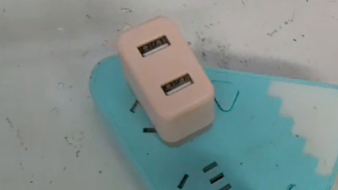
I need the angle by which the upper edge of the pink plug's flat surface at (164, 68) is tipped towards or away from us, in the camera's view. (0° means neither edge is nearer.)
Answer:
away from us by 24°
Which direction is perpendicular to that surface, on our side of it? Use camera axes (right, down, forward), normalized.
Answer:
(-0.02, -0.37, -0.93)
